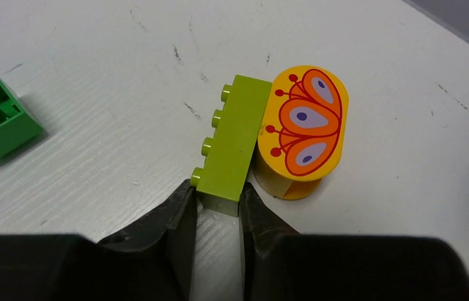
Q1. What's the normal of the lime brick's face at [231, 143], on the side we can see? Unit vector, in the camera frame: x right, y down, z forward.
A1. (-0.01, -0.32, -0.95)

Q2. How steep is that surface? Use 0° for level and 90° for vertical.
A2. 8°

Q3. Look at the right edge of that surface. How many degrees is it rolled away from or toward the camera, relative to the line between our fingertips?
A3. 1° toward

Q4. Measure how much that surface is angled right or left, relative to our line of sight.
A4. 1° left

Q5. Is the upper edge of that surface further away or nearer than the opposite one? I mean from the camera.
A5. Further away

